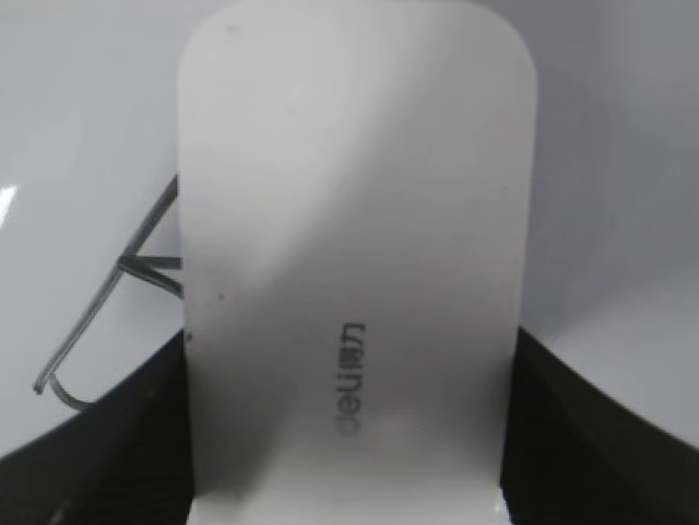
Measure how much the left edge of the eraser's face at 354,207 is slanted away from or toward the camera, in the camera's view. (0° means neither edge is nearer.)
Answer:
0 deg
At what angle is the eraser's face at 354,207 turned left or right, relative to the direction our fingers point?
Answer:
2 deg left
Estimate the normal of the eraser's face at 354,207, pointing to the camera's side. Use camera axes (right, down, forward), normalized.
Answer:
x=-0.01, y=0.15, z=-0.99
